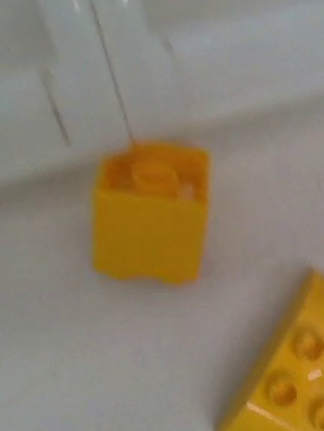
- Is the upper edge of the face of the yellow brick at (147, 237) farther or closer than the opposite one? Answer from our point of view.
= closer
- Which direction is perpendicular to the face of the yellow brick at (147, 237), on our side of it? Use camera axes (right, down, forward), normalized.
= x=-0.07, y=0.57, z=-0.82
